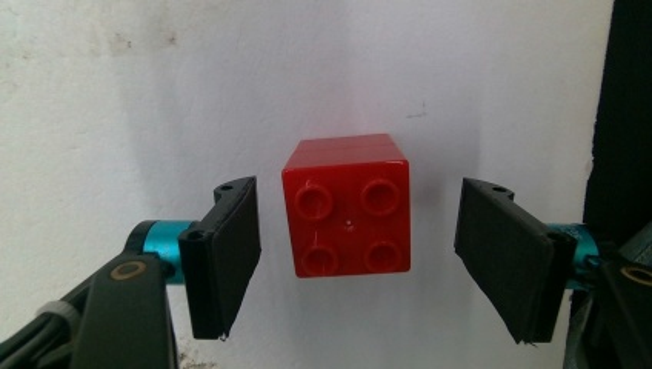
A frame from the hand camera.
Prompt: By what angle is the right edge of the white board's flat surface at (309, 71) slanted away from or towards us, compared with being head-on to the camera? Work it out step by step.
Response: Normal (right, down, forward): (-0.04, 0.26, -0.96)
Result: Towards us by 5°.

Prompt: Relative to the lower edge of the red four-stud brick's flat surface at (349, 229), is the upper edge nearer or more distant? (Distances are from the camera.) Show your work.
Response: Normal (right, down, forward): (-0.03, 0.26, -0.96)
Result: Nearer.

